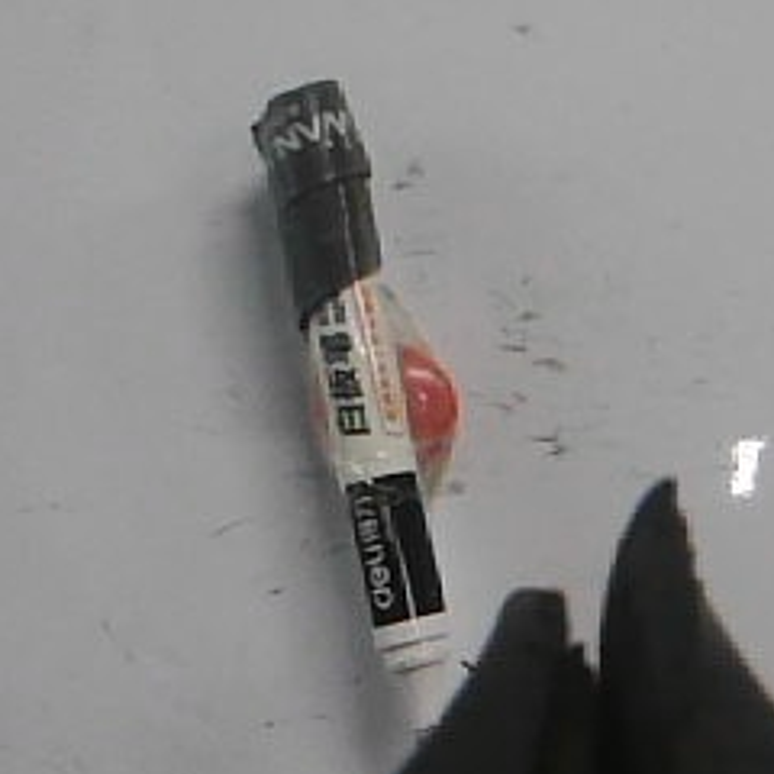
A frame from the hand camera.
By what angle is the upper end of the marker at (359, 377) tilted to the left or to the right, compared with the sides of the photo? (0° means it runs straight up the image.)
Left by 11 degrees.

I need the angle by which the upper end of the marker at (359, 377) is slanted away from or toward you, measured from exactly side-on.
Away by 8 degrees.

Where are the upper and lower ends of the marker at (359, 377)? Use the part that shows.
(301, 84) and (415, 670)

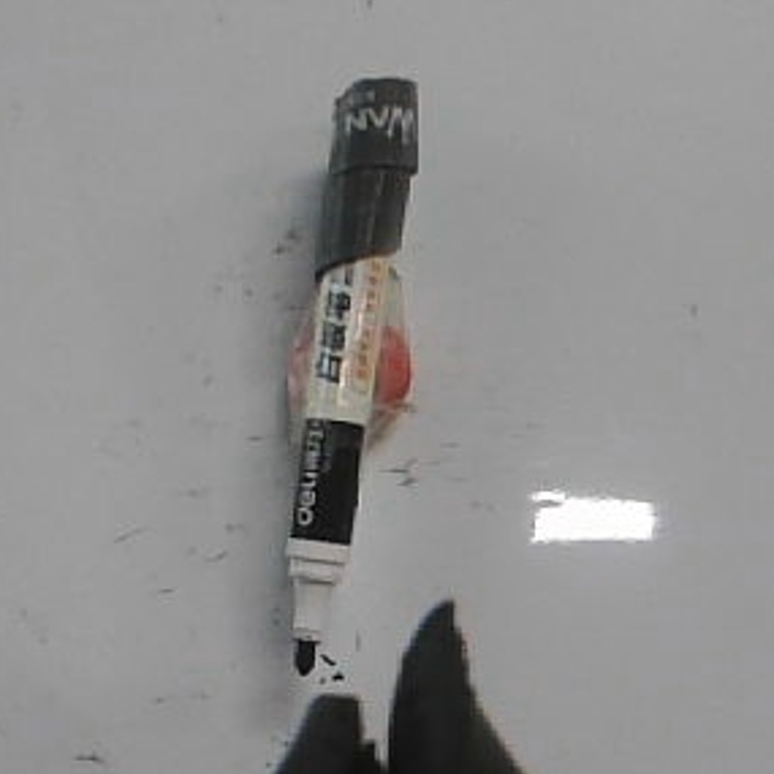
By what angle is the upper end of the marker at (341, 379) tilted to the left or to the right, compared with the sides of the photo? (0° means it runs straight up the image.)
Right by 8 degrees.

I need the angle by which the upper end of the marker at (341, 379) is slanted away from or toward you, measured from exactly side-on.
Away by 4 degrees.

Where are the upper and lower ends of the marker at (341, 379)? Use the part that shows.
(382, 76) and (300, 672)

